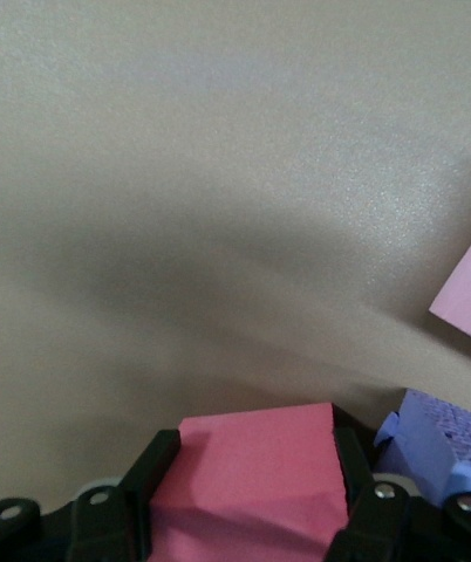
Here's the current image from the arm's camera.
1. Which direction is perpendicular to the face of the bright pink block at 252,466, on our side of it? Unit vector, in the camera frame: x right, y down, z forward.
[-0.12, -0.98, -0.18]
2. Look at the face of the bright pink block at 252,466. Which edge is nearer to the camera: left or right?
Right
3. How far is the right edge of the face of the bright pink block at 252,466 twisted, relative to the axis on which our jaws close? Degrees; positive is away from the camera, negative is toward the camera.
-5
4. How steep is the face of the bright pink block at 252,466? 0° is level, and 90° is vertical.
85°
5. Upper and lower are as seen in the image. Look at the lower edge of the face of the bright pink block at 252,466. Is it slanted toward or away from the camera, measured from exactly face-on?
Toward
